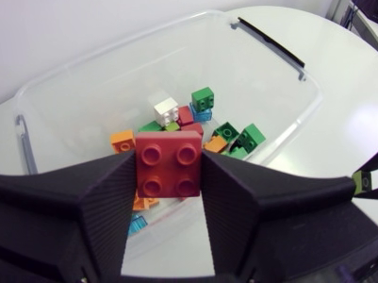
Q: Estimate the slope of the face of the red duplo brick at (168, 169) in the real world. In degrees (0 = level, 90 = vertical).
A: 40 degrees
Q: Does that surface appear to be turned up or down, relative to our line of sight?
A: down
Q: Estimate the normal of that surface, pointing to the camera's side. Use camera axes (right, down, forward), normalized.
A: x=0.07, y=0.22, z=-0.97
